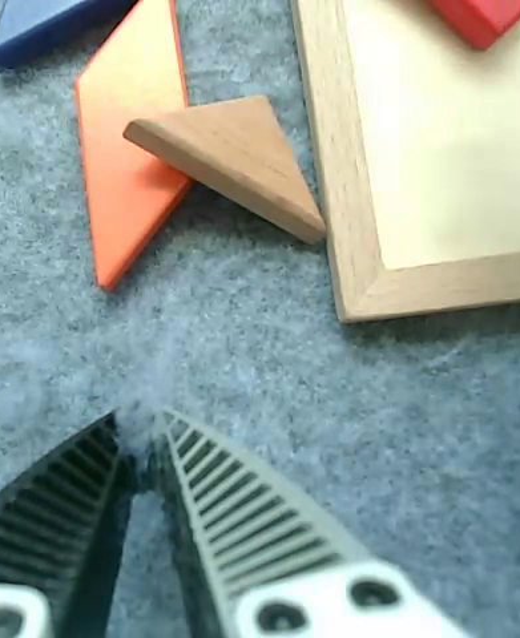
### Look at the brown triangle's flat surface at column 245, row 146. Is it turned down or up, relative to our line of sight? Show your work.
Normal (right, down, forward): [0.51, -0.28, -0.82]
Result: Up

